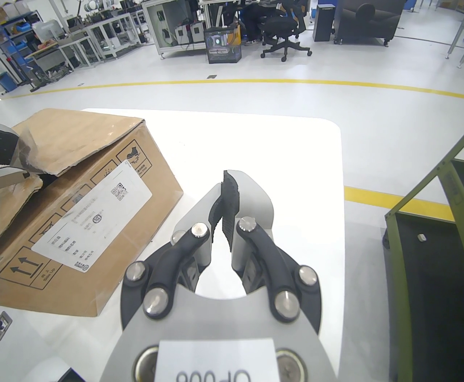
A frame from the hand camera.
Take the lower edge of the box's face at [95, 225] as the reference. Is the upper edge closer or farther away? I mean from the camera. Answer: Closer.
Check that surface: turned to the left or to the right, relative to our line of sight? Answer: Right.
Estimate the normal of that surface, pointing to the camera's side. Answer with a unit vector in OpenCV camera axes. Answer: (0.90, 0.28, -0.33)
